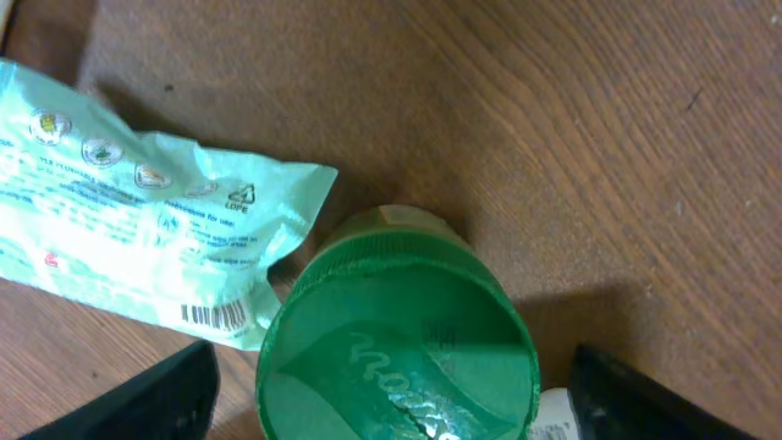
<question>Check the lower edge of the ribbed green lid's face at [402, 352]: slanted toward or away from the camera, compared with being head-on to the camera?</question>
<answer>Away.</answer>
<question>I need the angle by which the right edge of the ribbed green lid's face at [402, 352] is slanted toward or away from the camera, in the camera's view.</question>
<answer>2° away.</answer>
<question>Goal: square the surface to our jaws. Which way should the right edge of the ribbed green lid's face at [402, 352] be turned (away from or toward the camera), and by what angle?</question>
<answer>0°.</answer>
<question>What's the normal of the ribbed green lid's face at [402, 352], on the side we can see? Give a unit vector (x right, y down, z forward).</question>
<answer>(0.00, 0.16, -0.99)</answer>
